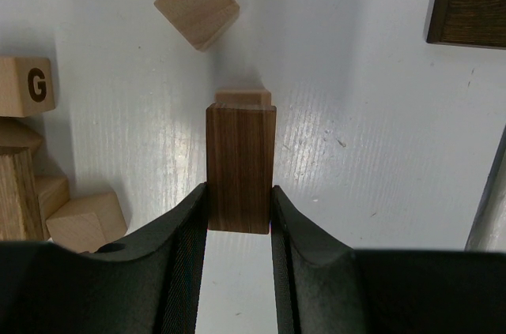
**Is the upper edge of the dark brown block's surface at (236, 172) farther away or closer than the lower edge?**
Closer.

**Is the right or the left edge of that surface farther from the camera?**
Left.

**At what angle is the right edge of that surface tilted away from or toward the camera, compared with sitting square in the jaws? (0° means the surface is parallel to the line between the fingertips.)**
Toward by 6 degrees.

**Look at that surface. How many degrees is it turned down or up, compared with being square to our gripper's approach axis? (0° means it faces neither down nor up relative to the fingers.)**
Up by 34 degrees.

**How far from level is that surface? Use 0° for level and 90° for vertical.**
10 degrees.

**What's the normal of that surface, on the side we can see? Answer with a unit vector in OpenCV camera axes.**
[-0.11, 0.31, -0.94]

